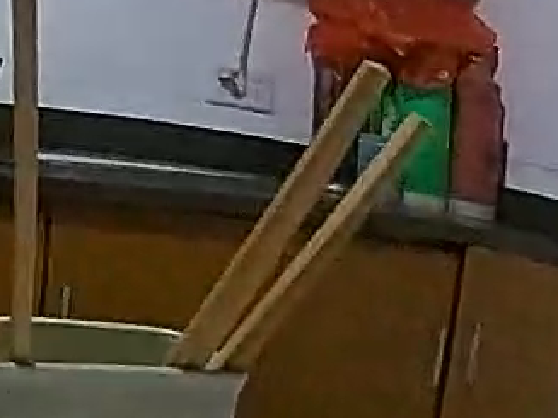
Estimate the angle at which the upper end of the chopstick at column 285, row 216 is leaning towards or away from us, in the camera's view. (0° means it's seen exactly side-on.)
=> 8° towards.
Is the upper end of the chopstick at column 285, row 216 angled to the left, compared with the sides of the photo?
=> No.
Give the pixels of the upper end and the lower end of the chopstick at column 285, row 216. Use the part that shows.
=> column 377, row 63 and column 185, row 368
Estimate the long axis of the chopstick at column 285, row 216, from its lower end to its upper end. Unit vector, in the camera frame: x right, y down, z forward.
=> [0.55, -0.82, -0.13]
